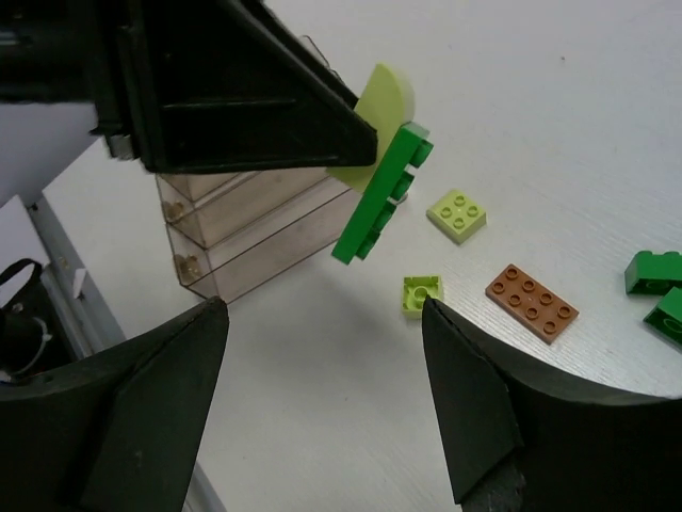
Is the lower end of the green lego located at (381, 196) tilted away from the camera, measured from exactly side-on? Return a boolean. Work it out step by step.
Ends: lower (345, 264); upper (419, 125)
Axis, upper to lower (right, down, forward): [-0.41, 0.79, 0.46]
Result: True

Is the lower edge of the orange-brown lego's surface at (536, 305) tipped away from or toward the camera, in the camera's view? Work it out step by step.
Normal (right, down, forward): [-0.35, -0.41, -0.84]
Result: Toward the camera.

